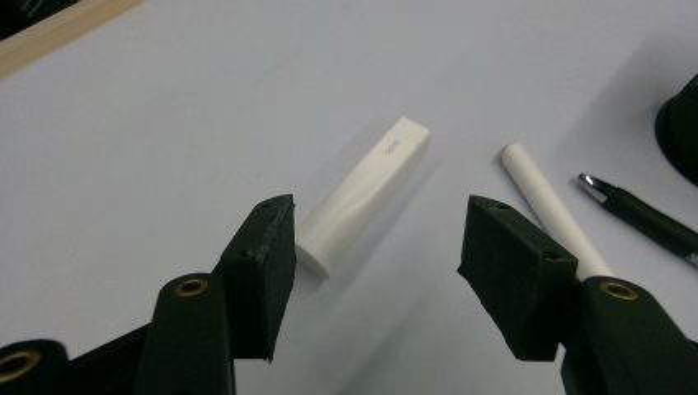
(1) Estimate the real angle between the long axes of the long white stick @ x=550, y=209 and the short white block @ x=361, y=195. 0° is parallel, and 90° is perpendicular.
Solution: 55 deg.
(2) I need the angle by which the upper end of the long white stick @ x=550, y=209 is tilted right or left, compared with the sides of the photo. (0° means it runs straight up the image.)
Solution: Left by 36 deg.
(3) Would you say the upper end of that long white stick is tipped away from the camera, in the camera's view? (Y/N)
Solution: Y
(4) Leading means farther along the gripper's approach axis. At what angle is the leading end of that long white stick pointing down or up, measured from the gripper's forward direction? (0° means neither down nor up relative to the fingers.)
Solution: Up by 39 deg.
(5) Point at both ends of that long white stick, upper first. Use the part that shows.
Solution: x=505, y=146 and x=602, y=279
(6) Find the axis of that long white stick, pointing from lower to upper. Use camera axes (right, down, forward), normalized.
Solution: x=-0.30, y=-0.80, z=0.52
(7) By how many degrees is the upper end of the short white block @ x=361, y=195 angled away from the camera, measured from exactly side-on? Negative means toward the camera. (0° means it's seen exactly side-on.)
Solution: 27
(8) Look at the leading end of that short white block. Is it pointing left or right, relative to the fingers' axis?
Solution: Right.
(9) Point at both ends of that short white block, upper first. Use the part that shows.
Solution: x=422, y=125 and x=301, y=264
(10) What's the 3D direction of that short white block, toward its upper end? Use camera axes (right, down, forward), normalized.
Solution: x=0.61, y=-0.69, z=0.41
